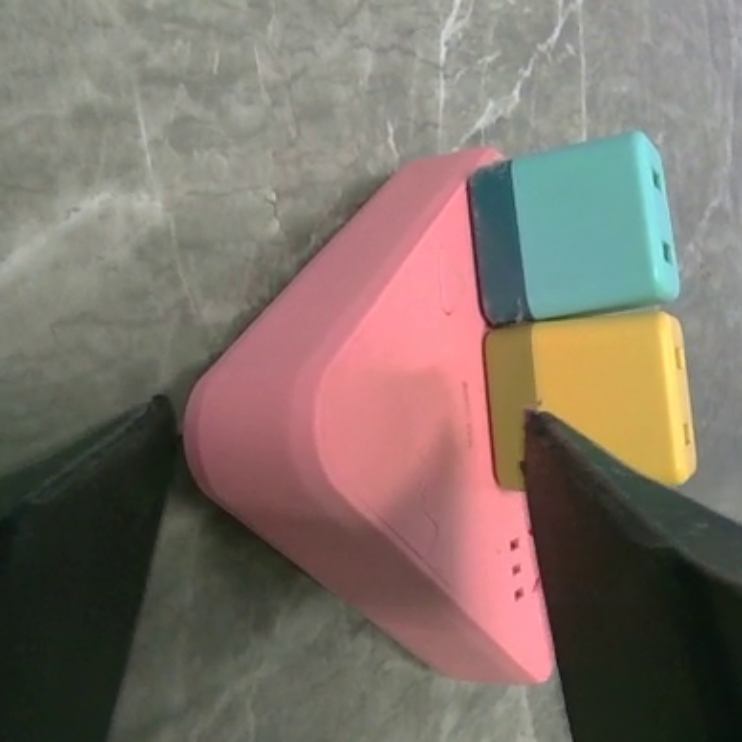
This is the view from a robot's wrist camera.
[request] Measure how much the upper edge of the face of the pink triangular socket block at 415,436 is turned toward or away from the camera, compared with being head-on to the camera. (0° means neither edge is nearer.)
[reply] away by 3 degrees
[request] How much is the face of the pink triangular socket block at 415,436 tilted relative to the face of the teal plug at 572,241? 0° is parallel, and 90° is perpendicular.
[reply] 84 degrees
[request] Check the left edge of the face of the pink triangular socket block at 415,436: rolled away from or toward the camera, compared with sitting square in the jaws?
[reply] toward
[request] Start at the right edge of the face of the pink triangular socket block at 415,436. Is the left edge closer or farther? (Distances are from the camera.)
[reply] closer
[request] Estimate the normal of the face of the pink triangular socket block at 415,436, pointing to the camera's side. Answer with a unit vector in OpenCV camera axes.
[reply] (0.82, -0.08, -0.57)
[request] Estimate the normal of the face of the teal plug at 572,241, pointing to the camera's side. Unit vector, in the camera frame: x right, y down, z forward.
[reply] (-0.48, 0.03, -0.88)
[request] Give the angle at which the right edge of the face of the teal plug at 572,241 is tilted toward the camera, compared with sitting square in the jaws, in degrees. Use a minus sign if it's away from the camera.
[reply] 28
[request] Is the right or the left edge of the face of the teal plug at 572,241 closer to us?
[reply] right
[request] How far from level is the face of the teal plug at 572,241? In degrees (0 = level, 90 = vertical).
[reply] 77 degrees
